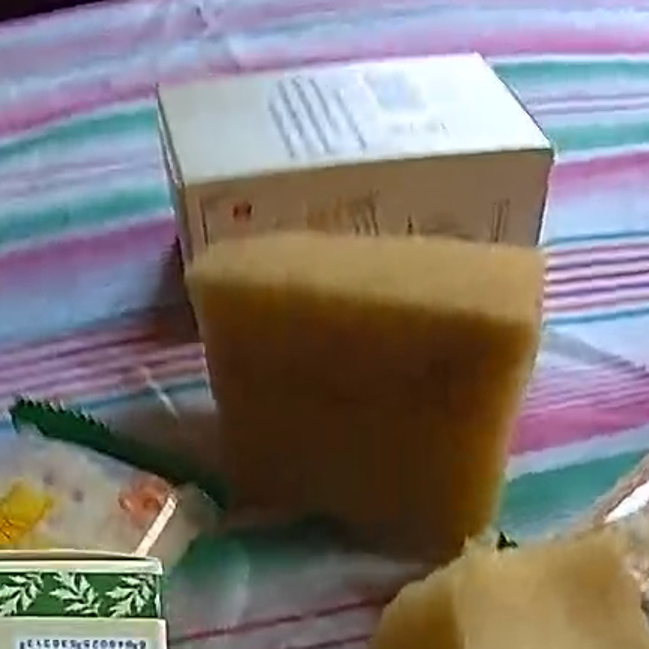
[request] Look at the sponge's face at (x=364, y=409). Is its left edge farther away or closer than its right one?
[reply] Farther away.
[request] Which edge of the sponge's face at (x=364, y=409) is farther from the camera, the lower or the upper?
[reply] The lower edge.
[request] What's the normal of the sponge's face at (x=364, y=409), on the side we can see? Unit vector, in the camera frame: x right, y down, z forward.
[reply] [-0.27, 0.44, -0.85]
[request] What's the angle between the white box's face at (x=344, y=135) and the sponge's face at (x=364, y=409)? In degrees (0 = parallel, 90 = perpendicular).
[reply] 73 deg.
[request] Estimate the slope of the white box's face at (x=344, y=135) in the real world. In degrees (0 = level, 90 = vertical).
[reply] 2 deg.
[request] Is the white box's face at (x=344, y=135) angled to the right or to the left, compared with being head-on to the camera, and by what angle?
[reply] 1 deg to the right.
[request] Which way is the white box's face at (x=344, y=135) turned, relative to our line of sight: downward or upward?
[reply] Upward.
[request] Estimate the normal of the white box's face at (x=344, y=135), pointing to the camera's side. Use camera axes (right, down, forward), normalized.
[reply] [0.02, -0.70, -0.72]
